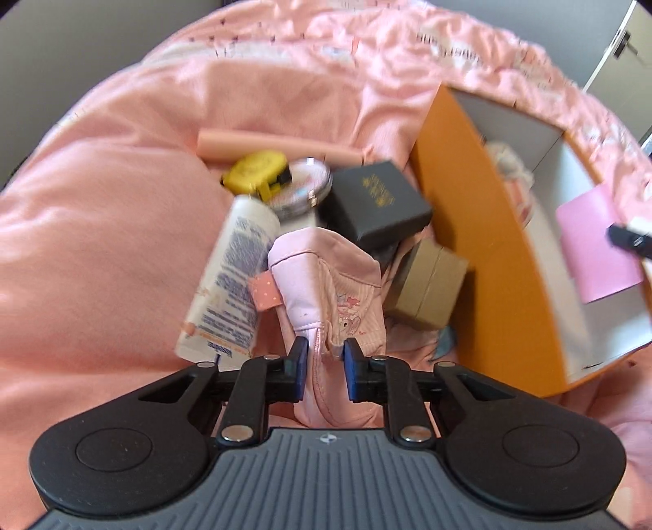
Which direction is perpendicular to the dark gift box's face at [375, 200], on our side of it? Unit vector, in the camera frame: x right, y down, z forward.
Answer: (0.07, -0.49, -0.87)
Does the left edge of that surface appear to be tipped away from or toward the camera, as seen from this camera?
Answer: Toward
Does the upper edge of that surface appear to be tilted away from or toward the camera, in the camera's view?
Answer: Away
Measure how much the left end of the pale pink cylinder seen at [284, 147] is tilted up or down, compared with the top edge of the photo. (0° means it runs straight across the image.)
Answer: 5° up
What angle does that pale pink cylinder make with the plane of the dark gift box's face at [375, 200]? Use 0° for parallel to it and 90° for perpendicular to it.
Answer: 15°
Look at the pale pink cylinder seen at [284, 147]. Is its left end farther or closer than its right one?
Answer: Closer
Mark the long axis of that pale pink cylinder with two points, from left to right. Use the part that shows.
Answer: [196, 143] and [371, 158]
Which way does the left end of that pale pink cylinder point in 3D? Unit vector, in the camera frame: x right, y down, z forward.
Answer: (-0.92, 0.04, -0.40)
